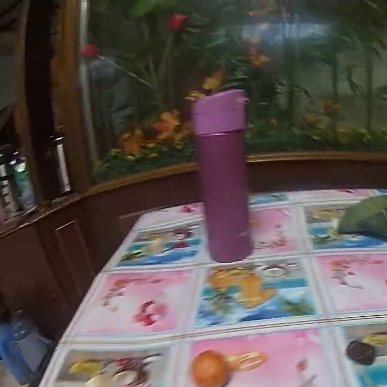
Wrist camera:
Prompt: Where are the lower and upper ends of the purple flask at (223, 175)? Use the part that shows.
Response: (231, 262) and (219, 90)

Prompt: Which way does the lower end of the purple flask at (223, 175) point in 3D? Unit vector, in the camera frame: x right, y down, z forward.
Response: [0.15, 0.95, 0.28]

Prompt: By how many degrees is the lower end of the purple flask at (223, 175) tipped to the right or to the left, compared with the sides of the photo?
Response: 4 degrees to the right

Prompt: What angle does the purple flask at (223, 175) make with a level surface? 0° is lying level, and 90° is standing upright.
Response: 88 degrees

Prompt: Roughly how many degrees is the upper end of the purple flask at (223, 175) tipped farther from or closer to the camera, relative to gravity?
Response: 2 degrees closer to the camera

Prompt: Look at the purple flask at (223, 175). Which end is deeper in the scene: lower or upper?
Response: The lower end

